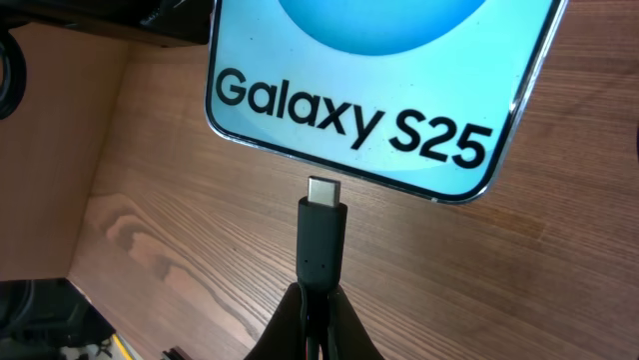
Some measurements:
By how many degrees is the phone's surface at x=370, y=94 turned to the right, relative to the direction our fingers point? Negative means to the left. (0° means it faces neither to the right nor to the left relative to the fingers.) -17
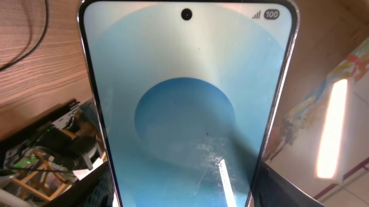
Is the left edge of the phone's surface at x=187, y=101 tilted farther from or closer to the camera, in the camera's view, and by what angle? Farther by 2°
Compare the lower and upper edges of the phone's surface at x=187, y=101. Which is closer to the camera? Upper
